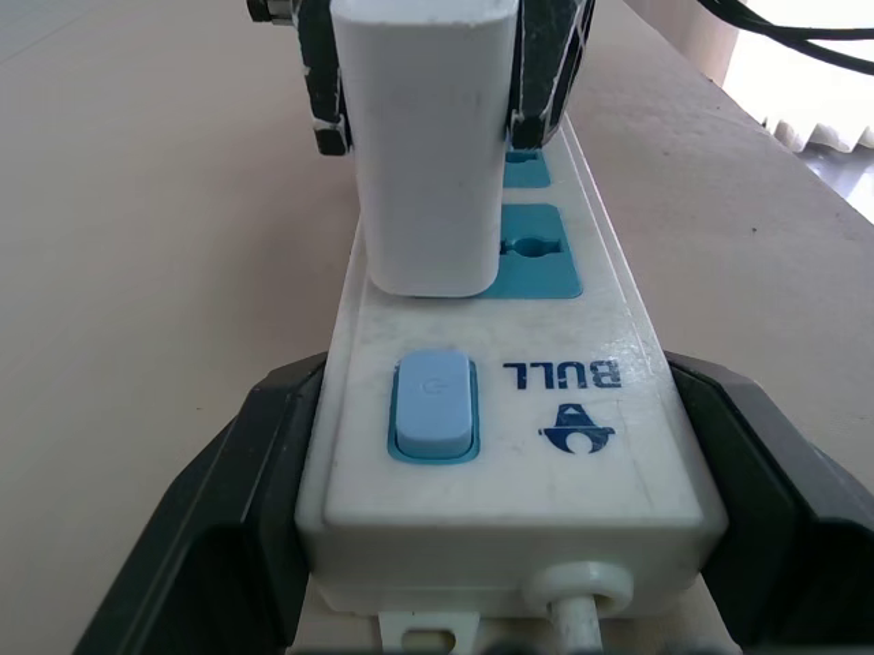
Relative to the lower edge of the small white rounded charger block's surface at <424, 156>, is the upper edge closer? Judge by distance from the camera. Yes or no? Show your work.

Normal (right, down, forward): x=-0.08, y=0.74, z=-0.66
Result: yes

